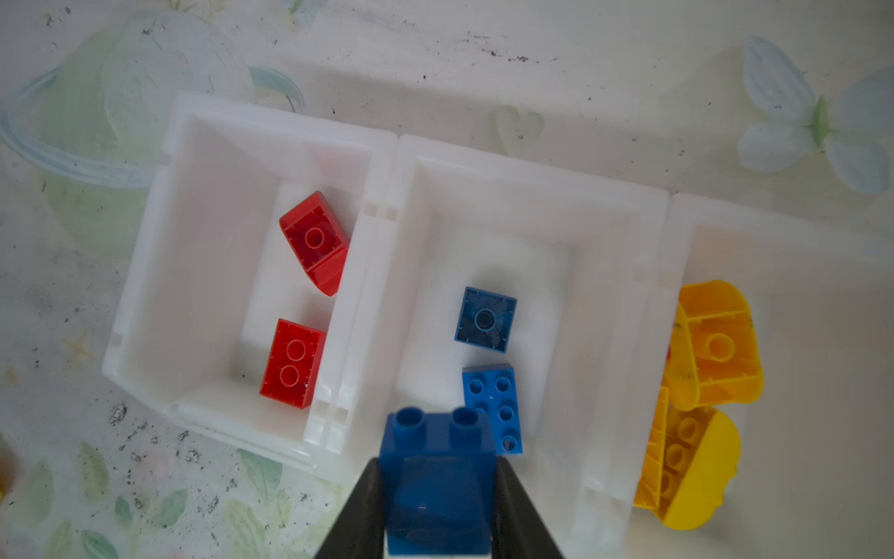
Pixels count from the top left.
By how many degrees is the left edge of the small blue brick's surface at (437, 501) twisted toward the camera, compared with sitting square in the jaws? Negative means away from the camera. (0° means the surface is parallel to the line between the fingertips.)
1
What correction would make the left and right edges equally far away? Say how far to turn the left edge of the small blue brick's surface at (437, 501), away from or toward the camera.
0 deg
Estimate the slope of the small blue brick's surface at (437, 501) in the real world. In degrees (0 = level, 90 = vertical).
10 deg
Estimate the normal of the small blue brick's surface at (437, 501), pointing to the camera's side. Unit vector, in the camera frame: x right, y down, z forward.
x=0.03, y=0.05, z=-1.00
